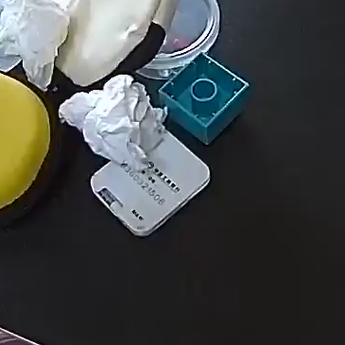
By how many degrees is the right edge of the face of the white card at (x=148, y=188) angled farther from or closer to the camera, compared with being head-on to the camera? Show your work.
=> Normal (right, down, forward): (-0.06, -0.42, -0.91)
Result: 6° closer
